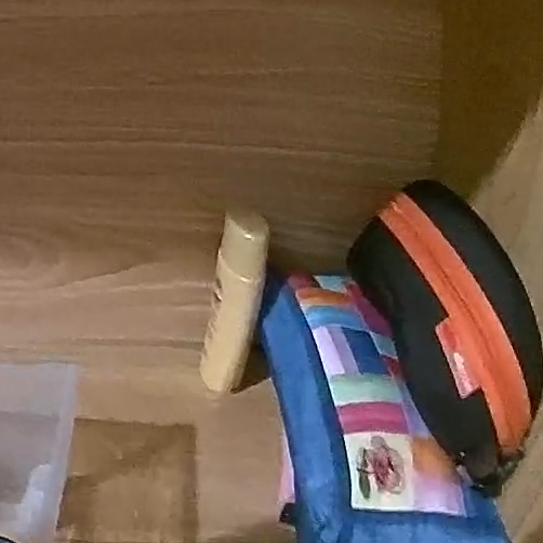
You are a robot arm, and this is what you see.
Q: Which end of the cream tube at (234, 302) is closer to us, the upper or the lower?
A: upper
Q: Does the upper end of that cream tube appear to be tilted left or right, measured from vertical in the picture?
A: right
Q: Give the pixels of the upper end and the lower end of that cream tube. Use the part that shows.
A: (249, 211) and (214, 392)
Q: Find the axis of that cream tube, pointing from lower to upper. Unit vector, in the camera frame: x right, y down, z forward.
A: (0.19, -0.86, -0.47)
